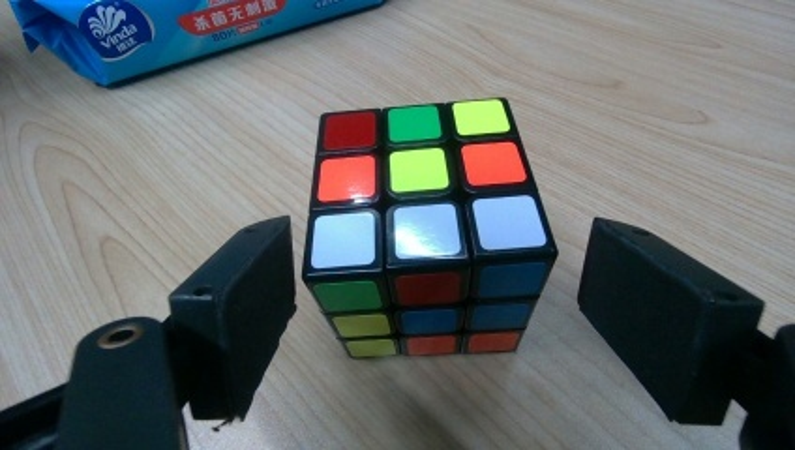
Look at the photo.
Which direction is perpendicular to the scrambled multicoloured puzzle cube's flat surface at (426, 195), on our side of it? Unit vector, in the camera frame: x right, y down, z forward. [-0.09, -0.53, -0.84]
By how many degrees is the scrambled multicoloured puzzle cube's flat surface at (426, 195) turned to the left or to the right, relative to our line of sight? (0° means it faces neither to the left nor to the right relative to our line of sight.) left by 2°
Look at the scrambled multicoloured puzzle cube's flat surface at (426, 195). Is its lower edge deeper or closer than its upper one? closer
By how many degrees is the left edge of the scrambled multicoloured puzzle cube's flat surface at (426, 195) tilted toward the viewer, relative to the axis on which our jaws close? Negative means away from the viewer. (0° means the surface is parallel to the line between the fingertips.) -6
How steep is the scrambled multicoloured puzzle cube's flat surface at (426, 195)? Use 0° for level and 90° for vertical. 4°
